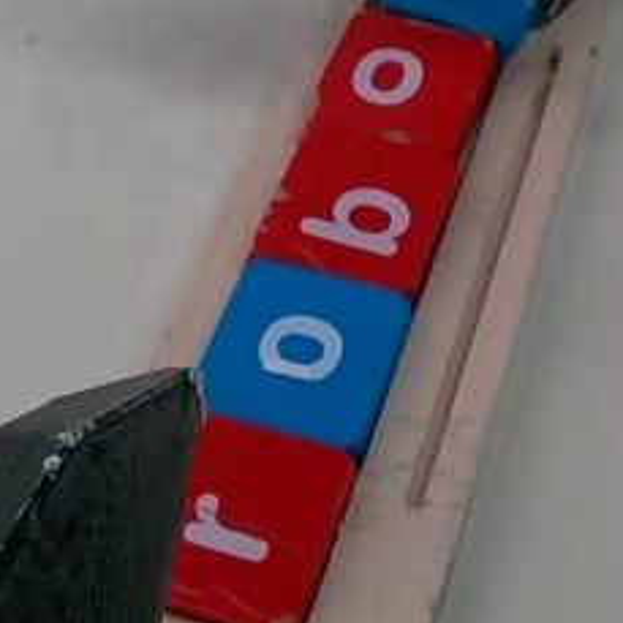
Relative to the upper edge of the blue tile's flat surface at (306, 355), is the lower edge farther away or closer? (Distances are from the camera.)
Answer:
Closer.
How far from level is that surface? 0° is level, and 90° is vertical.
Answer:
1°.
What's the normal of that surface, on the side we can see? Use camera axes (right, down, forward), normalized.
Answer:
(-0.11, -0.53, -0.84)
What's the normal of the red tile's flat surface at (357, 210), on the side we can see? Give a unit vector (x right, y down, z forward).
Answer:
(-0.11, -0.48, -0.87)
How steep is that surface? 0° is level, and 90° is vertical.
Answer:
2°.
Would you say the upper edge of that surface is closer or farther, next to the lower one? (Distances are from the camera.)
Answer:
Farther.
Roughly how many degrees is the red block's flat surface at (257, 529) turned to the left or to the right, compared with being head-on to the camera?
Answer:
10° left.
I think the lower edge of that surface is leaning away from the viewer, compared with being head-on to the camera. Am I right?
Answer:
No.
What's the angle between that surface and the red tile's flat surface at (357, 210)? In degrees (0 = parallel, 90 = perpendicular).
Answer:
2°.
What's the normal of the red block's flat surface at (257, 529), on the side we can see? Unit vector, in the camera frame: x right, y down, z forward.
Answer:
(-0.11, -0.51, -0.86)
